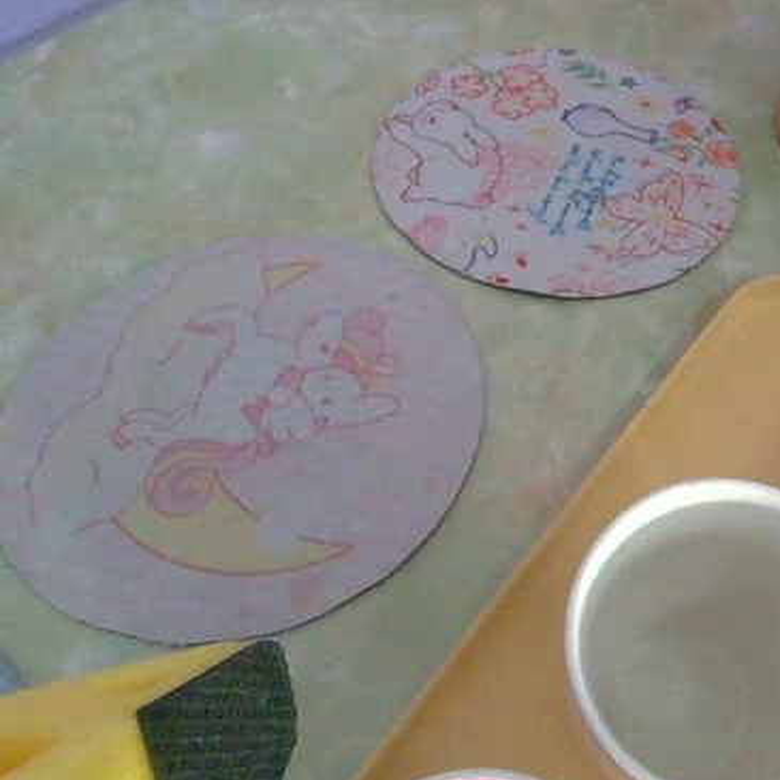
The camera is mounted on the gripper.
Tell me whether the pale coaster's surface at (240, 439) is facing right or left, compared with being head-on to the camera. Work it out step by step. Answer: Normal (right, down, forward): (-0.16, -0.52, -0.84)
Result: Left.
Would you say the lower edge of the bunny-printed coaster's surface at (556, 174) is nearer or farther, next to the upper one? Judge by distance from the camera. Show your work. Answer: Normal (right, down, forward): (-0.15, -0.52, -0.84)
Result: Nearer.
